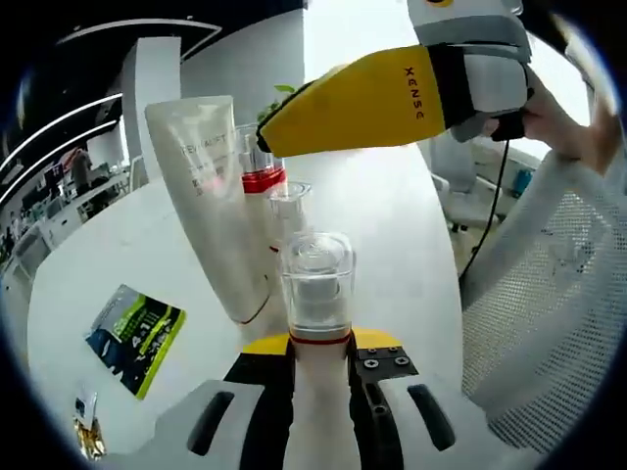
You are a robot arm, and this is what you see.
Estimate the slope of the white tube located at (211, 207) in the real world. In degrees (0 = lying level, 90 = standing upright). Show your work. Ends: lower (254, 319); upper (190, 91)
Axis, upper to lower (right, down, forward): x=0.10, y=0.87, z=0.49
Up: x=-0.04, y=-0.84, z=-0.54
Result: 85 deg
